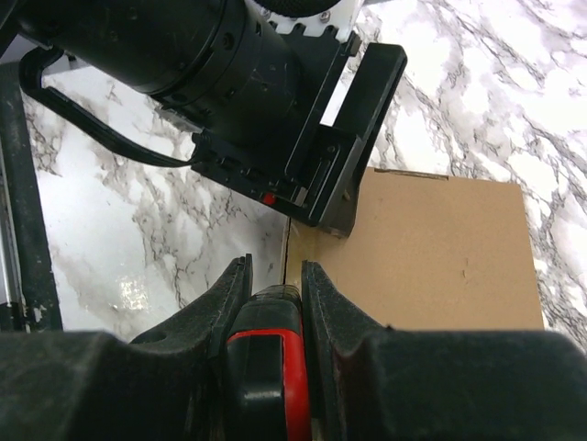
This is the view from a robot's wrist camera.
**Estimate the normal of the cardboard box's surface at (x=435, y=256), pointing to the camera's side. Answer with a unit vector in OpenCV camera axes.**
(0.08, -0.37, -0.93)

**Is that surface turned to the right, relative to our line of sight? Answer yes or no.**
yes

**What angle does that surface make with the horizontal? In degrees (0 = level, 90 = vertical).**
0 degrees

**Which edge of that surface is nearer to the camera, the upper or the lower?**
the lower edge

